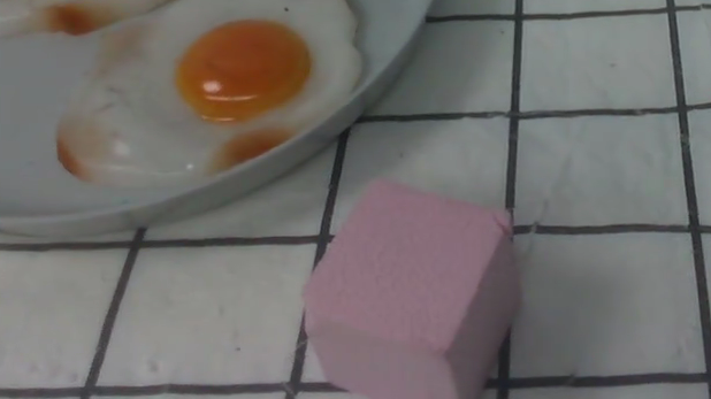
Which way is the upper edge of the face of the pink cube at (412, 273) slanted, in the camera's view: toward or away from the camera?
away

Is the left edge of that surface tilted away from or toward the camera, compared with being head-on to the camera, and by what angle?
away by 9 degrees

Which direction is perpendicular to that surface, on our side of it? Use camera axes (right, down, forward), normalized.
x=-0.18, y=-0.54, z=-0.82

